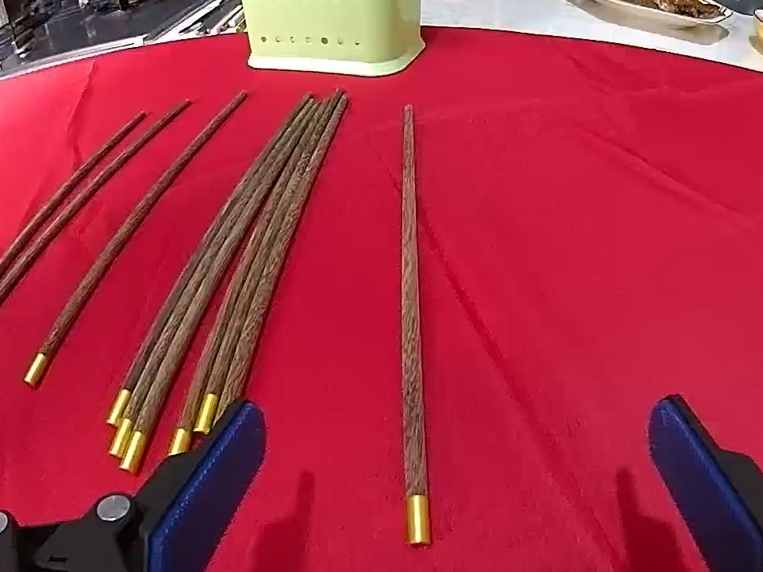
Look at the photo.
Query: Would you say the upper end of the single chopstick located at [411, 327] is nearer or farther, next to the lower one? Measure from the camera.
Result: Farther.
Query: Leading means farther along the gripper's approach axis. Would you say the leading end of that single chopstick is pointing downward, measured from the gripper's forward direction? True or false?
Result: False.
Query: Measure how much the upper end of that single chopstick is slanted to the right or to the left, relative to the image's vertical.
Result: 1° left.
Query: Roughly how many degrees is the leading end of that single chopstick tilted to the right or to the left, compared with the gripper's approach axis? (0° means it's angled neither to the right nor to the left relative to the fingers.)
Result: 5° left.
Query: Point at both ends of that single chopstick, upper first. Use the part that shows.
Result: [409, 106] and [419, 546]
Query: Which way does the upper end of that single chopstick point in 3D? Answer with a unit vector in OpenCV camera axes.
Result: [0.03, -0.76, 0.65]
